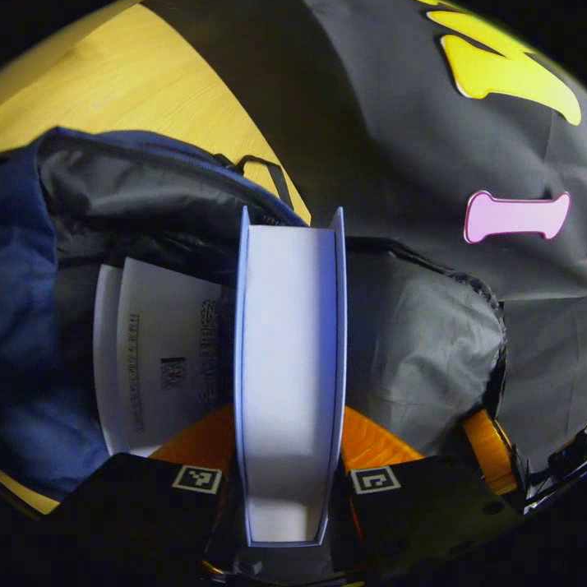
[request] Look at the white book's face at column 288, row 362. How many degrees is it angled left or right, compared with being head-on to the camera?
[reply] right by 2°
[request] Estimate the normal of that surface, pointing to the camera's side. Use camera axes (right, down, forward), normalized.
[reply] x=0.05, y=-0.17, z=-0.98
